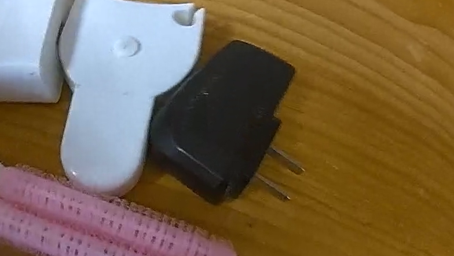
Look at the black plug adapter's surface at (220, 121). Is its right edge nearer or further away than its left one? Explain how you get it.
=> Normal (right, down, forward): [0.16, -0.45, -0.88]
Result: Further away.
